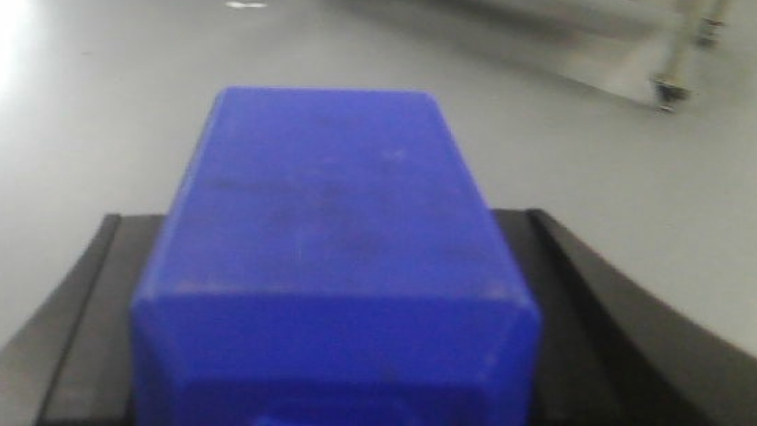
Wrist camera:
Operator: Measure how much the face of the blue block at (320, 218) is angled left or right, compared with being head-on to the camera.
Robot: 4 degrees right
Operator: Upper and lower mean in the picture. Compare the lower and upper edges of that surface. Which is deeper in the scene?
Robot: the upper edge
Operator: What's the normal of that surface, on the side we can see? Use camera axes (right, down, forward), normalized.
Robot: [0.08, -0.82, -0.56]
